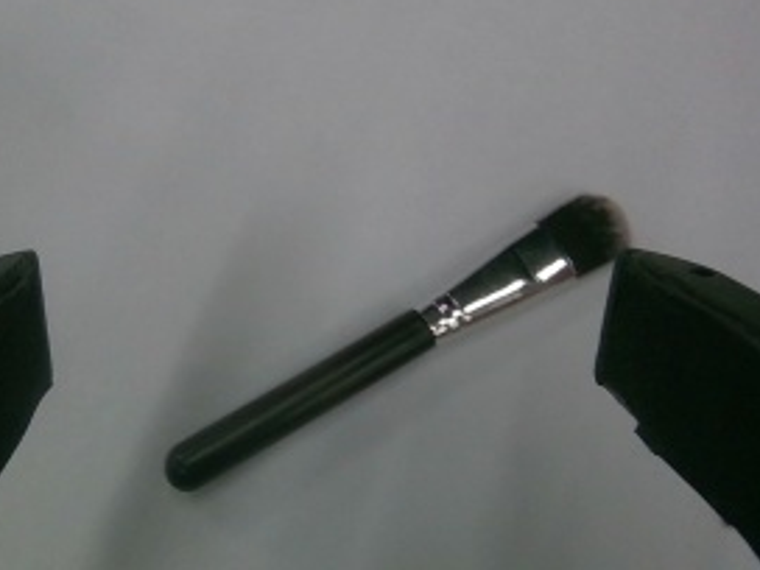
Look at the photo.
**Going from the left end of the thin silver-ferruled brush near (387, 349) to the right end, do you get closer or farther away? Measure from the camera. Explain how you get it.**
Ends: right (621, 211); left (167, 476)
Axis, left to right (right, down, forward): x=0.82, y=-0.47, z=0.32
Result: farther away

